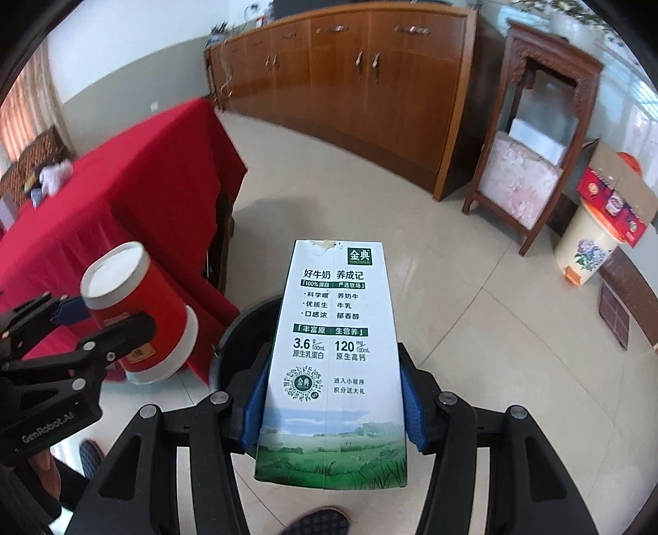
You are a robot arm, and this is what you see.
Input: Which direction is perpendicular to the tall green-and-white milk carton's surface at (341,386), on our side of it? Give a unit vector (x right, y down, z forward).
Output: x=0.00, y=-0.69, z=-0.73
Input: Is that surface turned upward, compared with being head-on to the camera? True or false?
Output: True.
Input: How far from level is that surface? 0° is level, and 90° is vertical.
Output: 4 degrees.
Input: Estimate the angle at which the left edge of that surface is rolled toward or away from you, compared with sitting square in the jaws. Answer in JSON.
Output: {"direction": "none", "degrees": 0}
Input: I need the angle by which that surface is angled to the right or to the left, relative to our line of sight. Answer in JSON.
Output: {"direction": "right", "degrees": 3}
